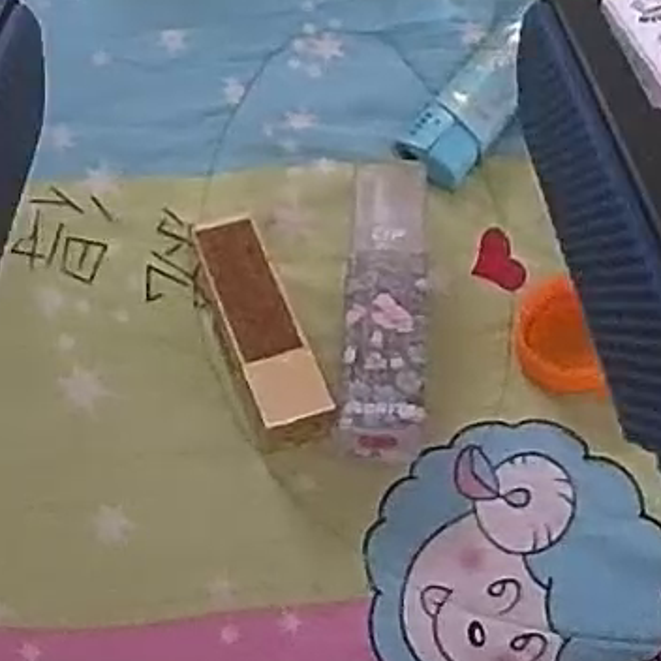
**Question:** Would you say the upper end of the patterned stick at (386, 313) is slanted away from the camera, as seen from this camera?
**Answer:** Yes

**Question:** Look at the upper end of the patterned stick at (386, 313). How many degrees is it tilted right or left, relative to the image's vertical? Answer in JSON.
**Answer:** {"direction": "right", "degrees": 2}

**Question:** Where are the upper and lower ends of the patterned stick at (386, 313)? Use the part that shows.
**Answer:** (390, 162) and (381, 462)

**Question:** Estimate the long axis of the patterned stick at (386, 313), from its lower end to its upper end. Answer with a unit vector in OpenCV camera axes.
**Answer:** [0.05, -0.89, 0.46]

